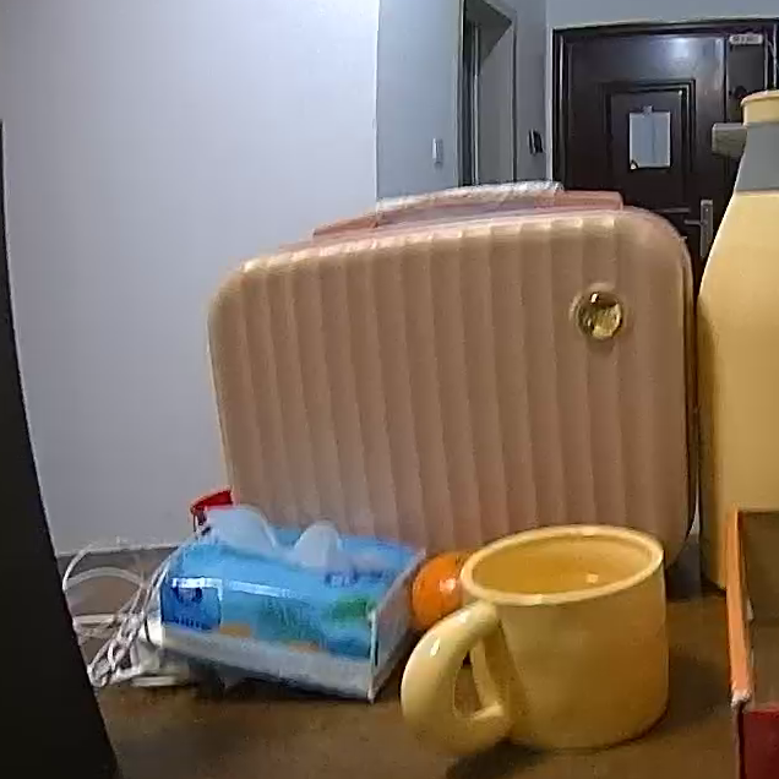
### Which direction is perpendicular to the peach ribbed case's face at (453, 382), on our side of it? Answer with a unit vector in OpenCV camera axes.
x=-0.33, y=0.16, z=-0.93

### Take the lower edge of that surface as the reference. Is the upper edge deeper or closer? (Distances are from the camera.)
Closer.

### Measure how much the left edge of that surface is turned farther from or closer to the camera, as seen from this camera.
16° farther.

